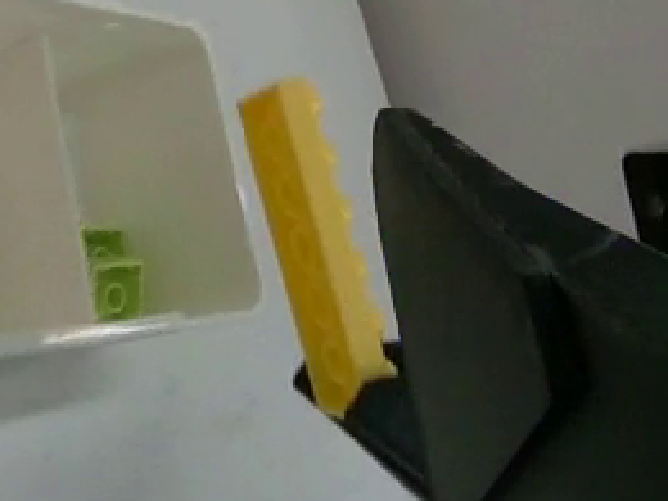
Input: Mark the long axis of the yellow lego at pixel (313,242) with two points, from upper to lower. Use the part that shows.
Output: (269,85) and (361,409)
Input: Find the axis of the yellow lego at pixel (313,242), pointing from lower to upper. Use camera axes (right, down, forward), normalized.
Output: x=-0.27, y=-0.96, z=0.05
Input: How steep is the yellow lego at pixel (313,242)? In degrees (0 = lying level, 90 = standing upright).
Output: 0 degrees
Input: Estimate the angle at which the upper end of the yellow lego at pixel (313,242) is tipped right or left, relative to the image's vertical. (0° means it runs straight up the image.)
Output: 16 degrees left
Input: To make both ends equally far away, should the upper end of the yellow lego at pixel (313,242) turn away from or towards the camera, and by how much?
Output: Turn it 4 degrees towards the camera
